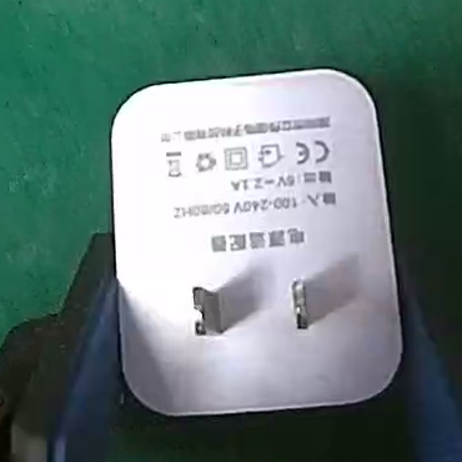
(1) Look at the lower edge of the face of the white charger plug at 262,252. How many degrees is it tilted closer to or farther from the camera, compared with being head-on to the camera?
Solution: Closer by 4 degrees.
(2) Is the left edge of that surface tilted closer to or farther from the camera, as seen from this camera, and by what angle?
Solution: Farther by 4 degrees.
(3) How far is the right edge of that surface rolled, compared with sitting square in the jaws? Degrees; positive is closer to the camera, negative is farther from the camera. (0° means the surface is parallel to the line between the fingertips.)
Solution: 4
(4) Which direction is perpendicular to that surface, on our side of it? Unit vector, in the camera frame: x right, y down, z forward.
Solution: (-0.11, -0.11, -0.99)
